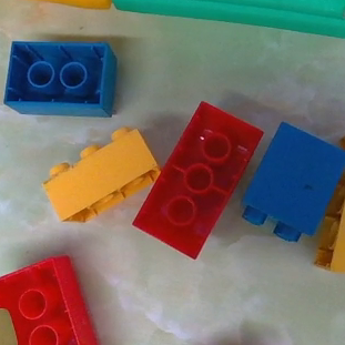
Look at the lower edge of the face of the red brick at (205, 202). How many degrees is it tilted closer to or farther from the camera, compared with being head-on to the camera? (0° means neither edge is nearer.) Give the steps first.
Normal (right, down, forward): (-0.04, -0.17, -0.98)
Result: Closer by 6 degrees
